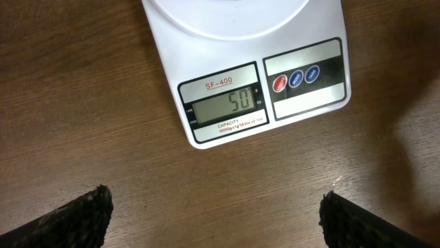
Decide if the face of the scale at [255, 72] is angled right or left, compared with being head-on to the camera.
Right
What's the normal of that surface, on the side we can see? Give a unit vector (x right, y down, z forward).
(0.09, 0.27, -0.96)
